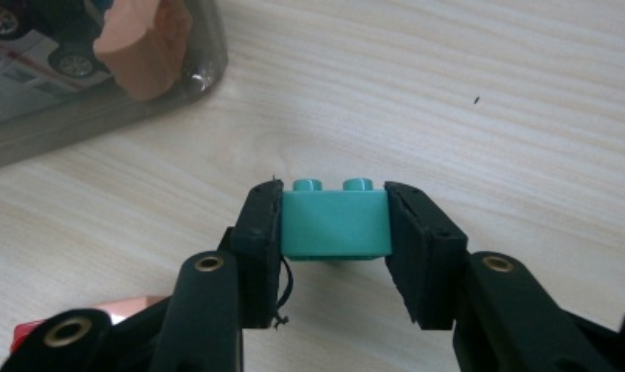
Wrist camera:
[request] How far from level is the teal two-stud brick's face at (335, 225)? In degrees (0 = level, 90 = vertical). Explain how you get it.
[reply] Normal (right, down, forward): x=0.02, y=-0.29, z=-0.96
Up: x=0.00, y=-0.31, z=-0.95
Result: 2°
